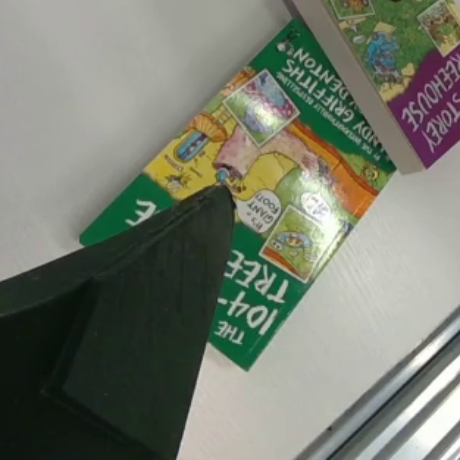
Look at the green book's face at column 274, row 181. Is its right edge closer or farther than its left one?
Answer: farther
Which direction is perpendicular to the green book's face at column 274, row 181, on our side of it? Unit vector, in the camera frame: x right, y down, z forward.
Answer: [0.24, 0.01, -0.97]
